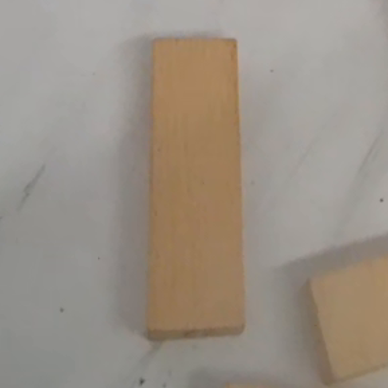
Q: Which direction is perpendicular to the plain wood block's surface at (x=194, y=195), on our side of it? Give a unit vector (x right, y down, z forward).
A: (0.02, -0.27, -0.96)
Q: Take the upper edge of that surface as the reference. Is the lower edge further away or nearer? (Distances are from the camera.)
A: nearer
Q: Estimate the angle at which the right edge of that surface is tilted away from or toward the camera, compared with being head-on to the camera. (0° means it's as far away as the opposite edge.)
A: 1 degree away from the camera
